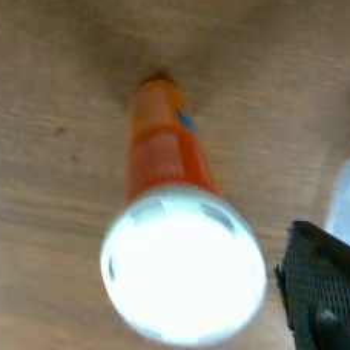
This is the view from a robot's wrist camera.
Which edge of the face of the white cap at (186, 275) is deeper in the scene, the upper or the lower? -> Lower
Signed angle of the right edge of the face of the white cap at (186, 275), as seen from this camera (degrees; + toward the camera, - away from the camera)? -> -1
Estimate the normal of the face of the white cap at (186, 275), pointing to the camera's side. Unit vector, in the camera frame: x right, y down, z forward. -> (0.01, 0.34, -0.94)
